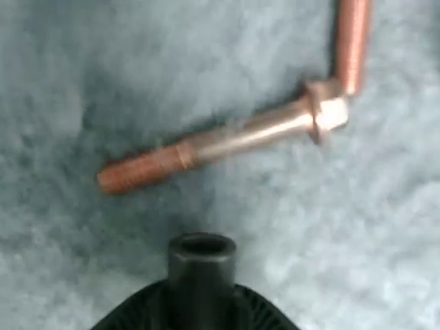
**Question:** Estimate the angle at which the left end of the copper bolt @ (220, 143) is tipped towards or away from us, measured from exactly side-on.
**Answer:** 0 deg

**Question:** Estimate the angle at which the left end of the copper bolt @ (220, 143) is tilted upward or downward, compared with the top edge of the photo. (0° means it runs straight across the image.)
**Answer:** Down by 19 deg

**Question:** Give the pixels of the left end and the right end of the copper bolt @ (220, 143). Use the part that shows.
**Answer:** (98, 184) and (345, 99)

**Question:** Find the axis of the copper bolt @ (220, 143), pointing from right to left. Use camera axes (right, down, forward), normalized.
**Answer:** x=-0.95, y=0.32, z=0.02

